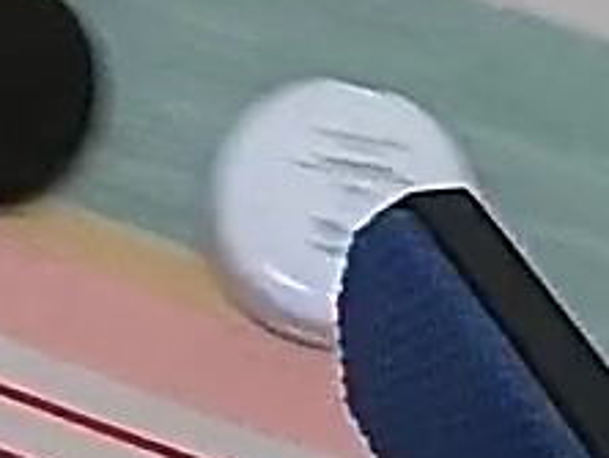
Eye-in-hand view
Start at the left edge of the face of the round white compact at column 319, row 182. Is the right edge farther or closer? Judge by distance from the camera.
farther

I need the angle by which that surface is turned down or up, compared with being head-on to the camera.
up by 25 deg

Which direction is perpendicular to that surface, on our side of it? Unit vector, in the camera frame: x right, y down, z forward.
x=0.23, y=-0.39, z=-0.89

